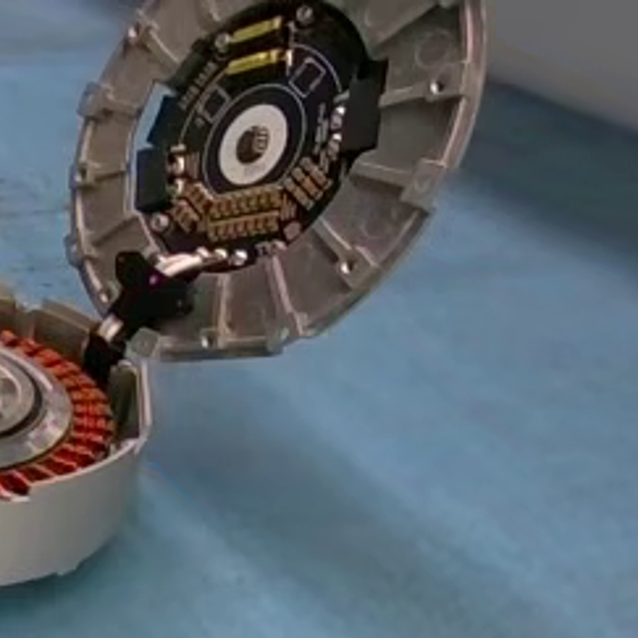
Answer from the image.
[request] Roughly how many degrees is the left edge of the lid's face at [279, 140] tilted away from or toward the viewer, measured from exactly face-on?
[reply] 24° away from the viewer
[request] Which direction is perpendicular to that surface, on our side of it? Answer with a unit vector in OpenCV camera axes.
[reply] (-0.37, 0.06, -0.93)
